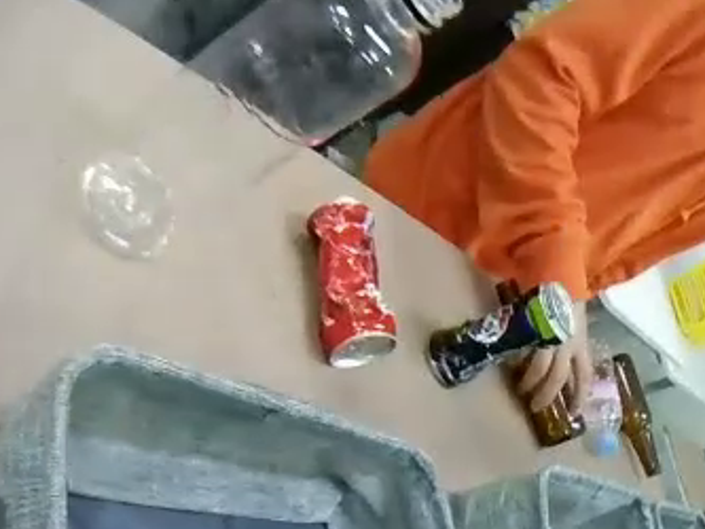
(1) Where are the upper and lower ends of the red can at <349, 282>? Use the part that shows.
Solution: <337, 200> and <363, 364>
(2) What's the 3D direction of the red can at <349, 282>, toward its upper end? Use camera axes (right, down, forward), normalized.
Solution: (-0.16, -0.87, 0.47)
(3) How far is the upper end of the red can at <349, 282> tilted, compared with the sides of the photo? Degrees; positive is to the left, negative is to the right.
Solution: 9
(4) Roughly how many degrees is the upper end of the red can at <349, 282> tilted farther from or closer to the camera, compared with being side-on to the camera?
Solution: farther from the camera by 27 degrees
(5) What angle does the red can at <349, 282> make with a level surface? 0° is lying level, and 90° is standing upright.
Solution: 2 degrees
